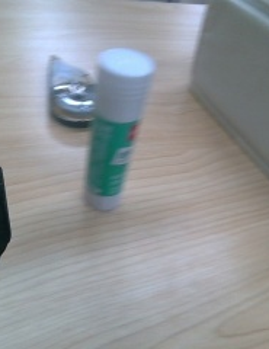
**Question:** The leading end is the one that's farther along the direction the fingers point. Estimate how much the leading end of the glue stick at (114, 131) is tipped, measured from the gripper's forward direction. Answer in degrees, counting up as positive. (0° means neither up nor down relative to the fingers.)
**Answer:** -64

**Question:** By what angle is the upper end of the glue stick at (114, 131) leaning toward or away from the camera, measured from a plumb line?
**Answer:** away by 2°

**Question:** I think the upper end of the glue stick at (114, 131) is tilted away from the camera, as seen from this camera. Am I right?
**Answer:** nope

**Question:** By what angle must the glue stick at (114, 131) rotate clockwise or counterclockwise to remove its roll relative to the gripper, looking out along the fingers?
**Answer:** turn it counterclockwise by 12°

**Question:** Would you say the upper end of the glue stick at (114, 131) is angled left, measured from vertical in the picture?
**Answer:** nope

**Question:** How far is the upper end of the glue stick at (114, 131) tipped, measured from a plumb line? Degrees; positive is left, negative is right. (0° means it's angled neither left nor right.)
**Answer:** 0

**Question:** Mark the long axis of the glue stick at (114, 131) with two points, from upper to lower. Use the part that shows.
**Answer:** (130, 49) and (99, 209)

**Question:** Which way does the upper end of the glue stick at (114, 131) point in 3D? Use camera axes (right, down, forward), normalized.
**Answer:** [0.20, -0.71, -0.68]

